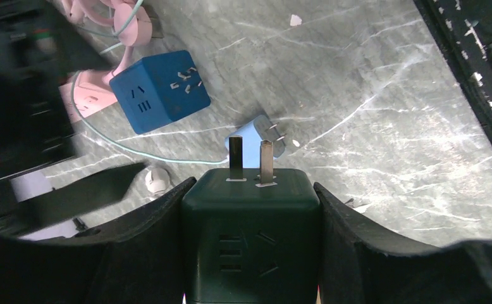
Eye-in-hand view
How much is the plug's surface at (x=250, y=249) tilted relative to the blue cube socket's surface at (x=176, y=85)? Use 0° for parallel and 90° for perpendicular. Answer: 59 deg
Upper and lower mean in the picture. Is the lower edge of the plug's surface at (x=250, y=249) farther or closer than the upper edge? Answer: farther
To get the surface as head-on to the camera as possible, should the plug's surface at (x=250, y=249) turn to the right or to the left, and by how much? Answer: turn it to the right by 4 deg
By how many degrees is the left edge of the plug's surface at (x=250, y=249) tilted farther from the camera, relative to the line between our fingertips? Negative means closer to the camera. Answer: 0
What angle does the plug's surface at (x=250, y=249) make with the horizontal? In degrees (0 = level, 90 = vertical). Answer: 32 deg
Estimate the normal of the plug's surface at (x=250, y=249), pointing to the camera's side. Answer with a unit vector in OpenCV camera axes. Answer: (-0.08, 0.16, -0.98)
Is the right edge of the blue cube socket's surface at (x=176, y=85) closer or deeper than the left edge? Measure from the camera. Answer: deeper
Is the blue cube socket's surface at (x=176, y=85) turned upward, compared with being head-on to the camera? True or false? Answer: true
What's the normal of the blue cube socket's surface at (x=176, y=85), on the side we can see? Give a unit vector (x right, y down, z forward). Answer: (0.76, -0.18, -0.62)
